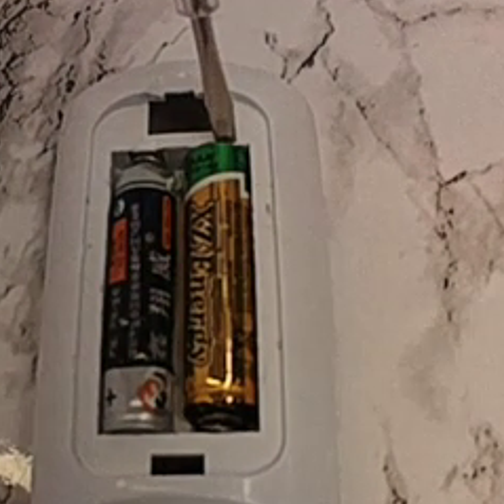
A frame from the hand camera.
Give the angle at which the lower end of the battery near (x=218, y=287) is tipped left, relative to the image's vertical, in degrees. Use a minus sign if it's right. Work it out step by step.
Ends: lower (x=215, y=431); upper (x=220, y=144)
Result: 1
